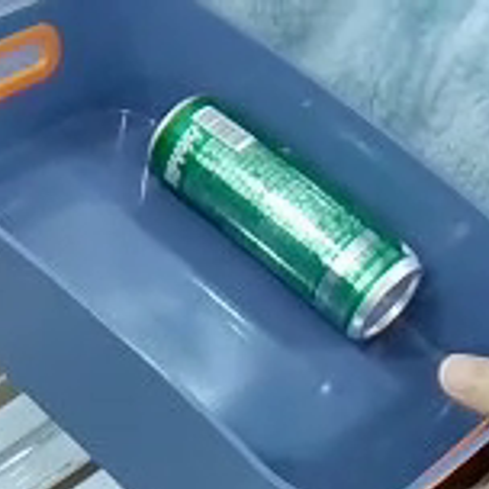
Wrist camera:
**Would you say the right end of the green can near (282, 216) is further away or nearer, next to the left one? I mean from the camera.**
nearer

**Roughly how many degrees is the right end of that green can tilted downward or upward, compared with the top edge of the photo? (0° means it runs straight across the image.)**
down by 39°

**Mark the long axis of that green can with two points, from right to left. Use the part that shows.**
(398, 316) and (161, 122)

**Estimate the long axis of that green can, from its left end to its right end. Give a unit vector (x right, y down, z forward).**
x=0.72, y=0.60, z=-0.34

